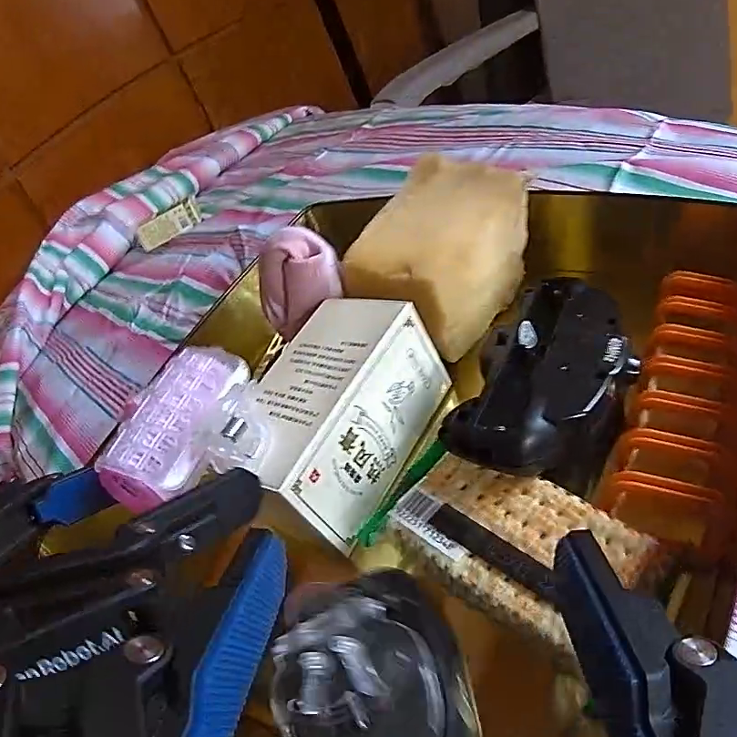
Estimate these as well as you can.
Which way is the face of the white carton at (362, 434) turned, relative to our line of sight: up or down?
down
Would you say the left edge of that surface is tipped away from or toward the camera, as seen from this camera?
toward the camera
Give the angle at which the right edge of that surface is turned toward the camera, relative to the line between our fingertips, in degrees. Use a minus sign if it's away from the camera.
-49
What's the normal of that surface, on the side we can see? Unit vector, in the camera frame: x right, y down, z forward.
(0.69, 0.09, -0.71)
